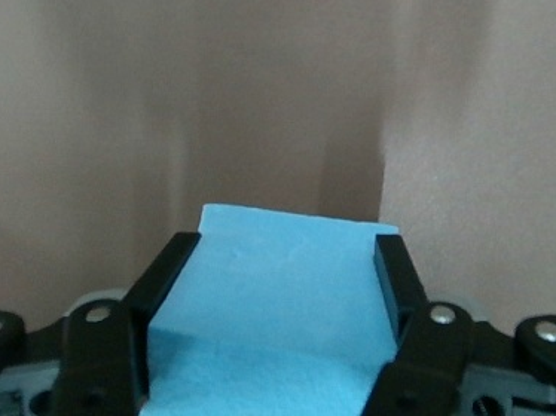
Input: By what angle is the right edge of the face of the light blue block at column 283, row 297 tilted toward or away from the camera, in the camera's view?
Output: Away by 6 degrees
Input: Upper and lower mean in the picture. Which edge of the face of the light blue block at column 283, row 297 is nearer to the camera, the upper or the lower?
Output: Lower
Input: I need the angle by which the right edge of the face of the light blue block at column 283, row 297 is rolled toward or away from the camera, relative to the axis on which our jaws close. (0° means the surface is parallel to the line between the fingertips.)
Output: Away by 6 degrees
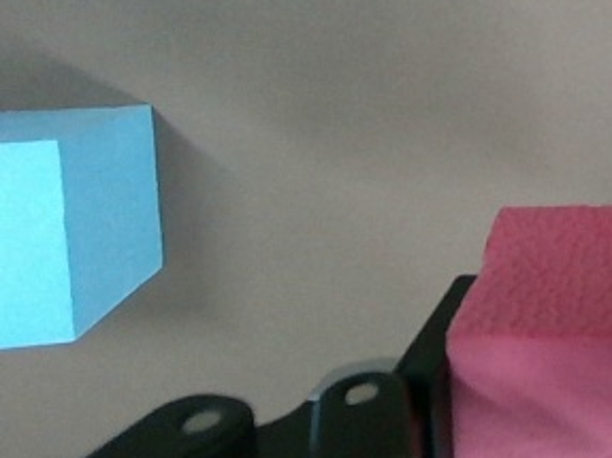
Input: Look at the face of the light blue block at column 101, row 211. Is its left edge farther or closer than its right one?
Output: Closer
